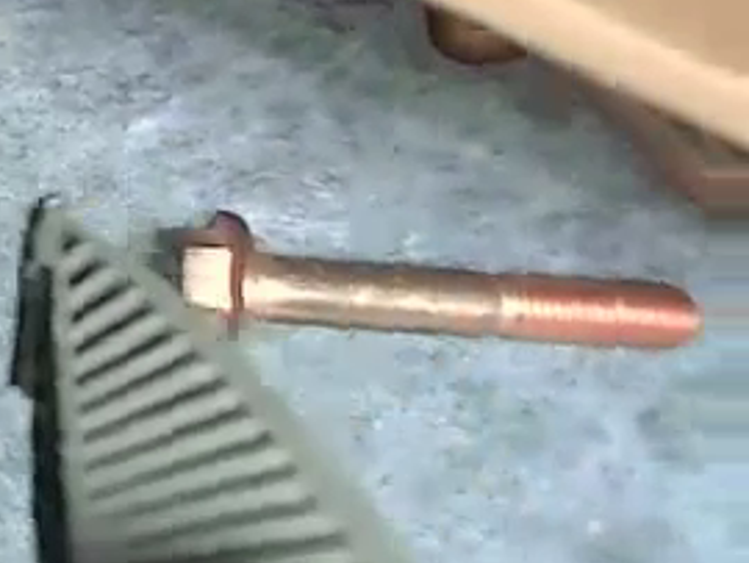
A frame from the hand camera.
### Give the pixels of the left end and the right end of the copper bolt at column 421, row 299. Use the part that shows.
column 179, row 278 and column 700, row 323

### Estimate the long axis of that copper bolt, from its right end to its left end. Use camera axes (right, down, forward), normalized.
[-0.95, -0.05, -0.30]

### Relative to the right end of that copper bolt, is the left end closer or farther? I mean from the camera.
Closer.

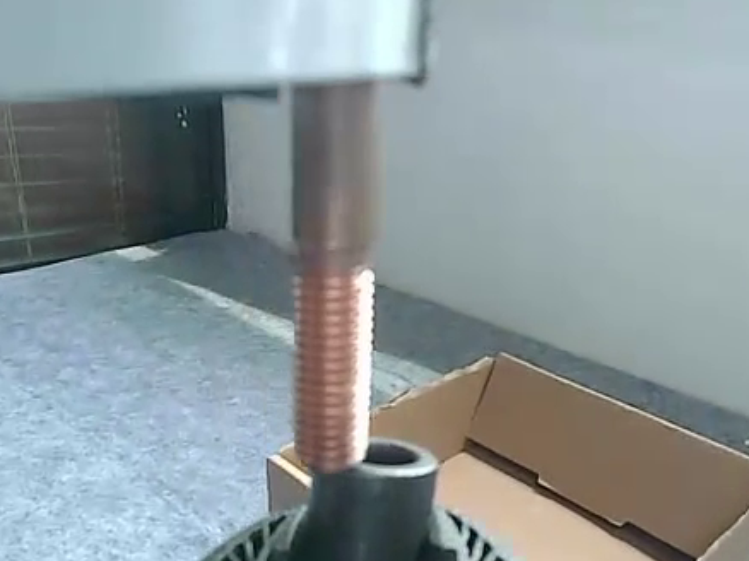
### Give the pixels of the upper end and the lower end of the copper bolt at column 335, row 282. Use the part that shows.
column 337, row 81 and column 333, row 471

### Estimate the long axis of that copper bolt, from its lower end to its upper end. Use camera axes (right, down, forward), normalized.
[0.02, -1.00, -0.06]

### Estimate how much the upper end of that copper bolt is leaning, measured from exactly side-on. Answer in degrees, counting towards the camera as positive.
4

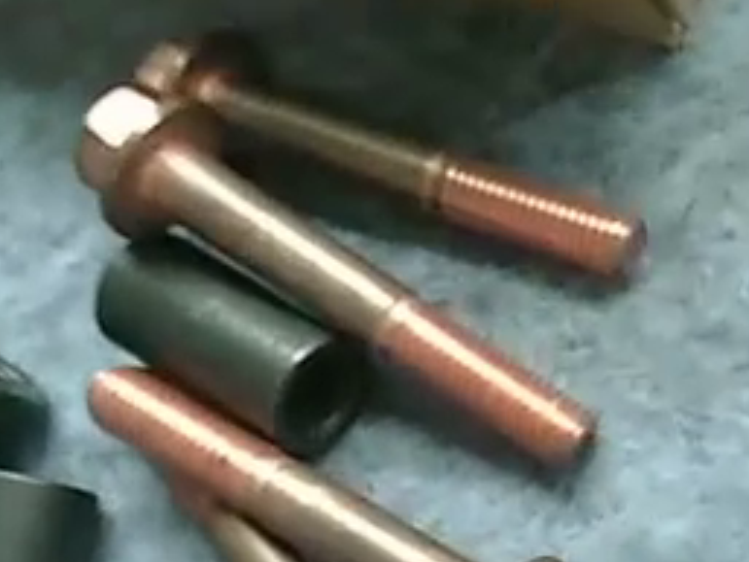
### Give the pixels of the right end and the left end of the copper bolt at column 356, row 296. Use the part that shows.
column 588, row 448 and column 84, row 118

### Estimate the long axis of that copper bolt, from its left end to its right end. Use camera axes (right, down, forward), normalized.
[0.78, 0.51, -0.37]

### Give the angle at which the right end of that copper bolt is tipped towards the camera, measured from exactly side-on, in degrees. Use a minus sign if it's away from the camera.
23

